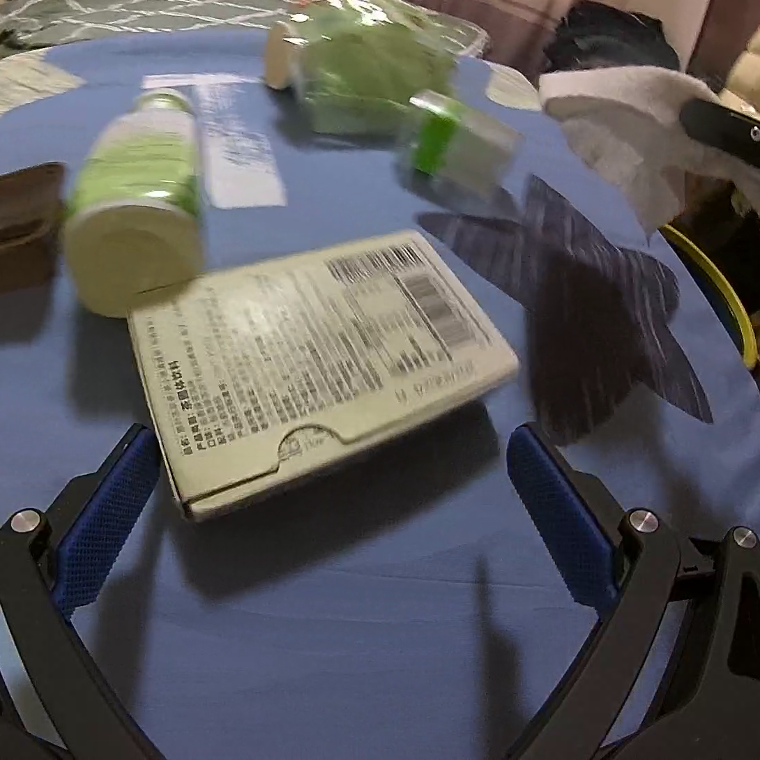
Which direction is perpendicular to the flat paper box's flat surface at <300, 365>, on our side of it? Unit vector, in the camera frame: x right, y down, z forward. x=0.27, y=-0.46, z=-0.85
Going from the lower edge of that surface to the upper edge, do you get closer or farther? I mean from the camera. farther
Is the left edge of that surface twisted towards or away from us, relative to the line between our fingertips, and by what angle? 9 degrees towards us
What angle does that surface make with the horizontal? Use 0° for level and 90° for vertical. 3 degrees
